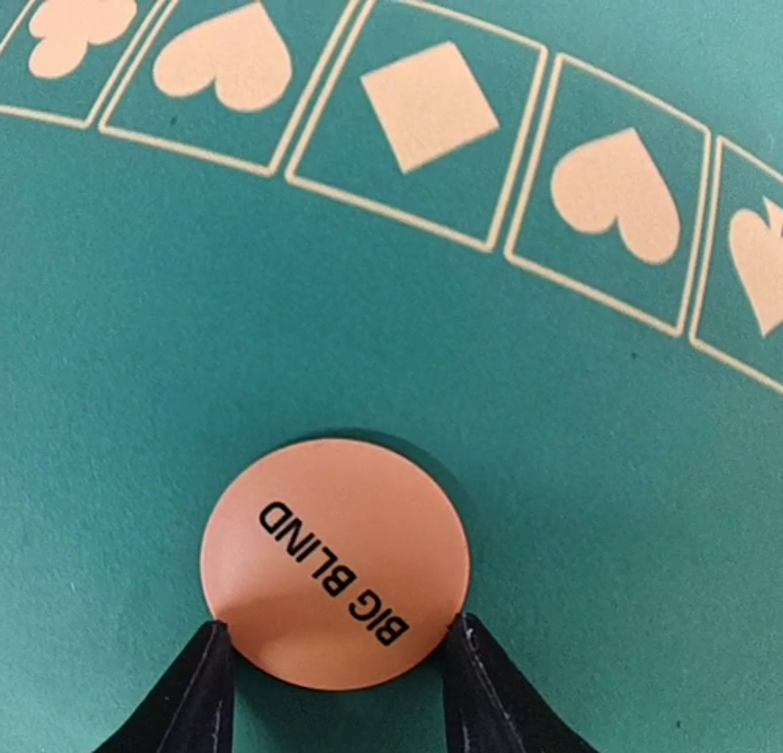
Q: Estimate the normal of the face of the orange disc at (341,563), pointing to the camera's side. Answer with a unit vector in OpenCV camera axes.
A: x=0.07, y=-0.12, z=-0.99
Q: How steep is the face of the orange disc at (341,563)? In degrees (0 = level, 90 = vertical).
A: 3 degrees
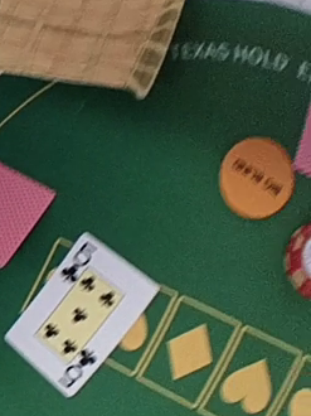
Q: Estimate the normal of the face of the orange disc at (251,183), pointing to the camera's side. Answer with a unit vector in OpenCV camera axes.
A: x=-0.04, y=-0.21, z=-0.98
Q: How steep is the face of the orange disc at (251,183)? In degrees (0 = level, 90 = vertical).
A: 1 degree
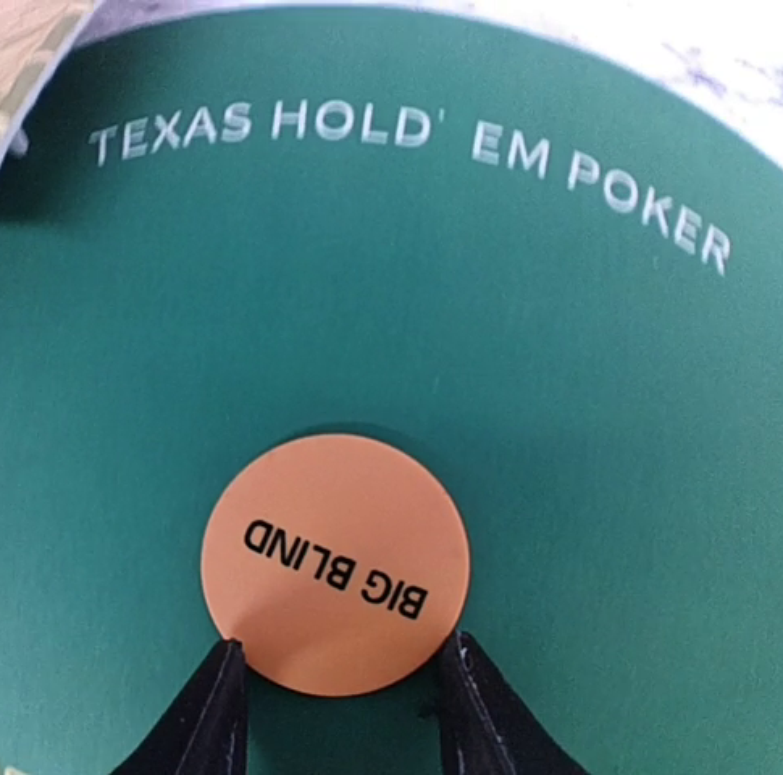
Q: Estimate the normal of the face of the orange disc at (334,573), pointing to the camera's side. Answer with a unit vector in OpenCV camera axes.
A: x=0.03, y=-0.23, z=-0.97
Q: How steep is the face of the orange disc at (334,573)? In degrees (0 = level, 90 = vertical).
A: 2 degrees
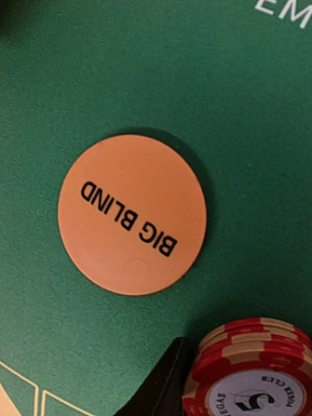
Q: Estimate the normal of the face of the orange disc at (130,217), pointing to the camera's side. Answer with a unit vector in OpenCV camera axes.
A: x=-0.28, y=0.06, z=-0.96
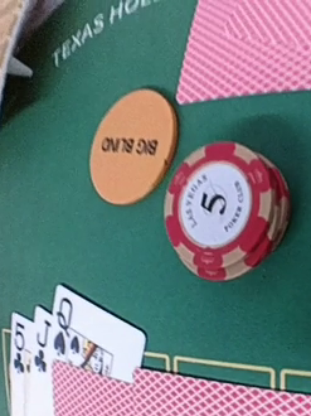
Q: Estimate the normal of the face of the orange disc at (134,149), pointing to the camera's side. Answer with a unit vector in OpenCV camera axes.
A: x=-0.66, y=-0.14, z=-0.74
